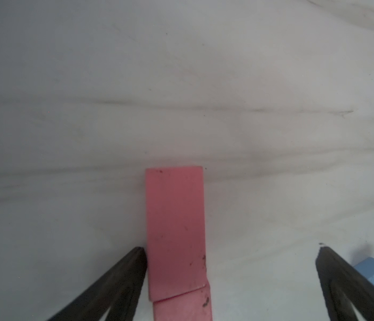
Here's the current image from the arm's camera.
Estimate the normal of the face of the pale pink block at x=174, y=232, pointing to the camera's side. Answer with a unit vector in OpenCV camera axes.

[0.16, -0.02, -0.99]

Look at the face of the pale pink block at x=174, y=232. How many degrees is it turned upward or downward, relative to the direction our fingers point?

Upward by 29°.

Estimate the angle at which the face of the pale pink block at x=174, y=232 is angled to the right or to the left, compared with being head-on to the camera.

To the right by 7°.

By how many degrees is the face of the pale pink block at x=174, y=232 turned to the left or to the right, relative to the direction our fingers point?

To the right by 26°.

